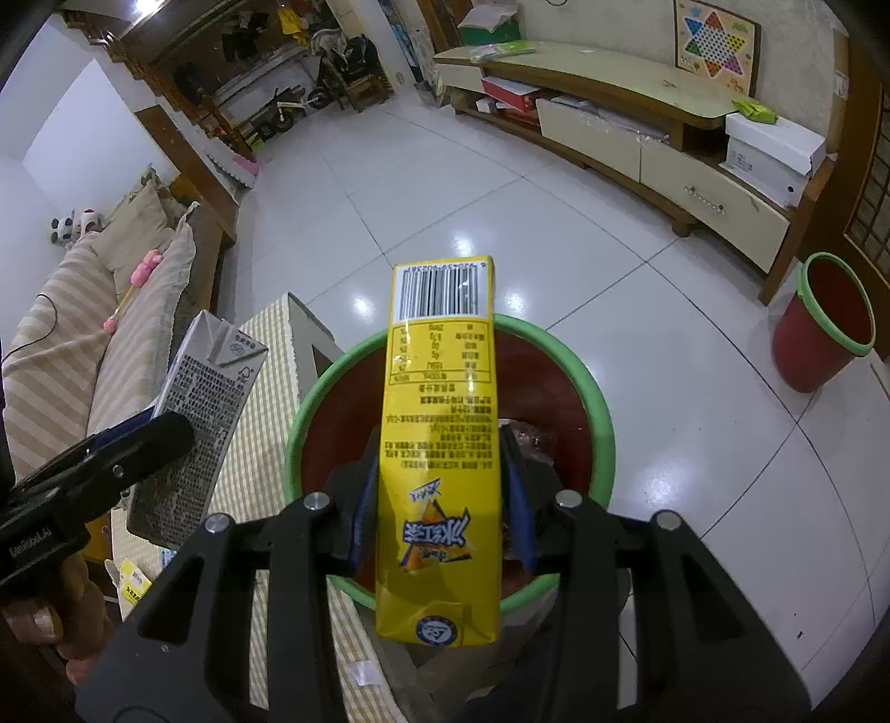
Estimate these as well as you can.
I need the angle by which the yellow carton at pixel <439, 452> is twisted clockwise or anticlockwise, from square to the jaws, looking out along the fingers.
2 degrees clockwise
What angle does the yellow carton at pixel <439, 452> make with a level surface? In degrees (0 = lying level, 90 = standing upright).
9 degrees
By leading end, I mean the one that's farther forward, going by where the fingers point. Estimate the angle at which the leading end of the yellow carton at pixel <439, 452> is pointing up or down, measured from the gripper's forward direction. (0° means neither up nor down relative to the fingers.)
53 degrees up
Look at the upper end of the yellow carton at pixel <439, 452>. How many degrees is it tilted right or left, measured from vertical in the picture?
2 degrees right
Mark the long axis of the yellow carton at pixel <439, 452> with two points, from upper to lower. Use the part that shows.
<445, 255> and <434, 645>
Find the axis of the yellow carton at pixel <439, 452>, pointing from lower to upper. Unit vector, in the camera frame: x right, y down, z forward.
(0.02, -0.94, 0.34)
